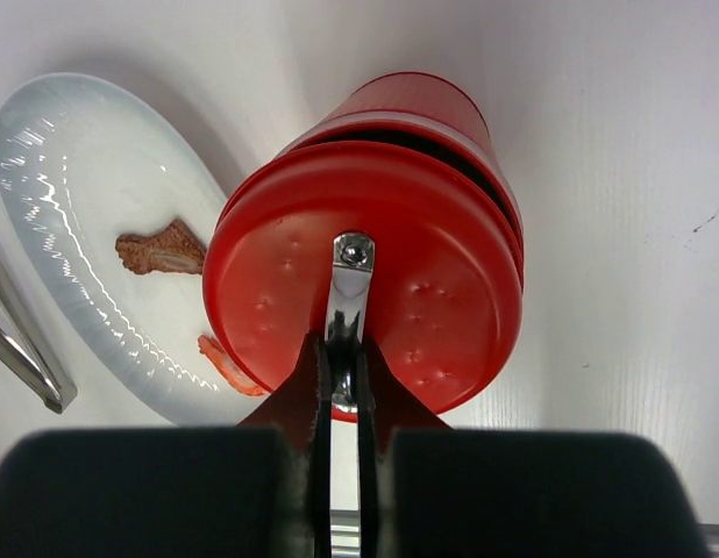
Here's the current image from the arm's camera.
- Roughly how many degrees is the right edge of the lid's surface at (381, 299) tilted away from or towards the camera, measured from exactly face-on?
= 7° towards
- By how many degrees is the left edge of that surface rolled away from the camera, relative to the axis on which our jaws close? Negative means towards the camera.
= 8
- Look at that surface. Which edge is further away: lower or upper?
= lower
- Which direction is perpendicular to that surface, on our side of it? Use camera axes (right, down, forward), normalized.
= (-0.13, 0.55, -0.83)
